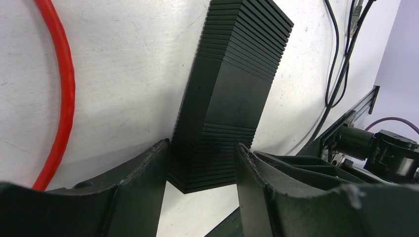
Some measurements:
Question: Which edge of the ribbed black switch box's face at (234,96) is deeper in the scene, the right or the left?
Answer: Right.

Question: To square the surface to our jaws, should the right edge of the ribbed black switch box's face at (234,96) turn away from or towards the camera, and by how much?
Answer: Turn it towards the camera by 40°.

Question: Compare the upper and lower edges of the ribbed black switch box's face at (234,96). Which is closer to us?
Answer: Upper.

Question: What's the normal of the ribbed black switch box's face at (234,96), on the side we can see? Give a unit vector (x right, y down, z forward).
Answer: (0.63, 0.28, -0.72)

